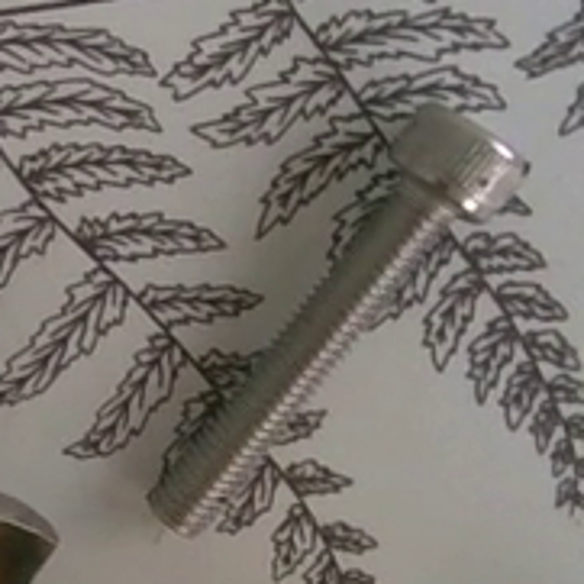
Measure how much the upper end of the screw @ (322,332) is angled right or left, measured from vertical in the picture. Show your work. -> Ends: upper (483,128); lower (168,525)
Result: right by 38°
